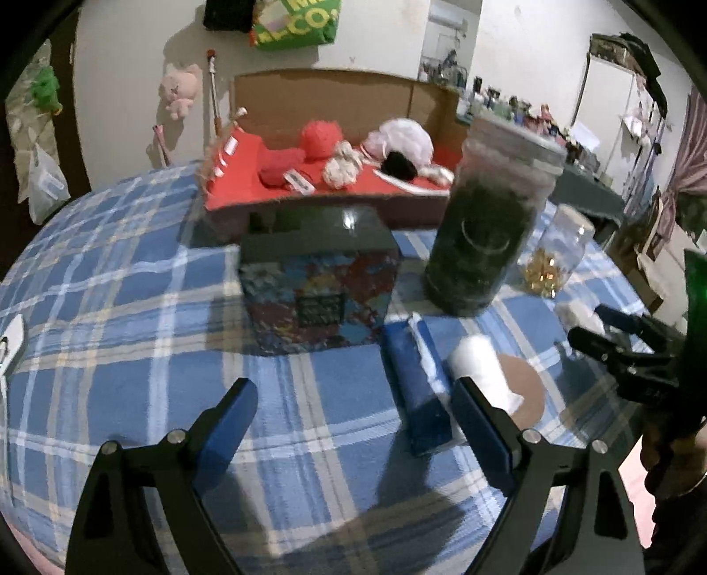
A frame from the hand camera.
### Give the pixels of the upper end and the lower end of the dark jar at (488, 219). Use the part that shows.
(520, 124) and (447, 312)

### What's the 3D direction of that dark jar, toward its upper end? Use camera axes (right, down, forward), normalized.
(0.09, -0.73, -0.68)

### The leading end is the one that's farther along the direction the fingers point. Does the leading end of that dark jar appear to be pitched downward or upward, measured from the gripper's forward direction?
down

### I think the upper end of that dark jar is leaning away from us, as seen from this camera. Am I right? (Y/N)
N

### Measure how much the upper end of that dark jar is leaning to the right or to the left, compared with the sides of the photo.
right by 21 degrees

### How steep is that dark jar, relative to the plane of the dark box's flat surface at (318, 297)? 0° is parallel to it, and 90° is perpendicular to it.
0 degrees

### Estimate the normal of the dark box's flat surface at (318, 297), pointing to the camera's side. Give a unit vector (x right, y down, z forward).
(0.23, 0.68, -0.69)

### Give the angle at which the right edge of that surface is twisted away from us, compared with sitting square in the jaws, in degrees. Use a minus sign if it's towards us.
13

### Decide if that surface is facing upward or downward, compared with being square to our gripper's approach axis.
down

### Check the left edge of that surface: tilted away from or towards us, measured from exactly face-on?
towards

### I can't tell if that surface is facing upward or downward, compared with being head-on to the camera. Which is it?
down

